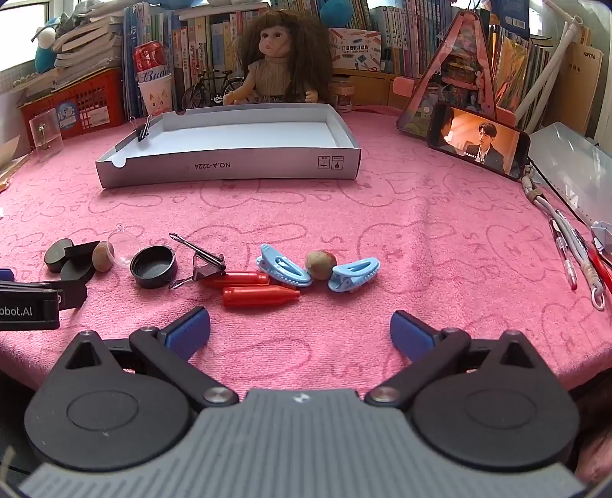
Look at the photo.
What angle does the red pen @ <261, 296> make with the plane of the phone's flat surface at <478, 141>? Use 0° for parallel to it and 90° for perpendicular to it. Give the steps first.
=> Ends: right <299, 294>; left <222, 298>
Axis, left to right (right, down, forward): (0.99, -0.05, 0.14)
Other normal: (-0.52, 0.23, -0.82)
Result: 40°.
